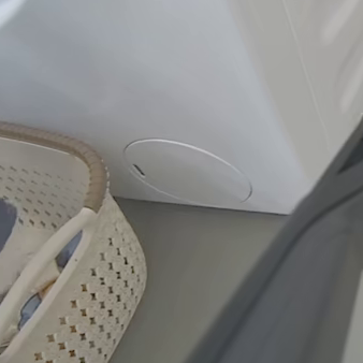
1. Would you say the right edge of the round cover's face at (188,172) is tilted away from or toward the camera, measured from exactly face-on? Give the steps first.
Normal (right, down, forward): [-0.38, 0.83, -0.41]
Result: toward the camera
